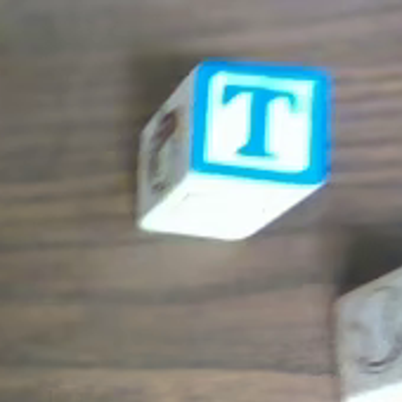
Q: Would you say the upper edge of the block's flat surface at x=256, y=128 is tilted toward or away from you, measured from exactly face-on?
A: Away from me.
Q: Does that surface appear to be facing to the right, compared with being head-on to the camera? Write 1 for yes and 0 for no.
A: 1
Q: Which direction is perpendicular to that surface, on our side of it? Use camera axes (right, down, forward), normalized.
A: [0.42, -0.41, -0.81]
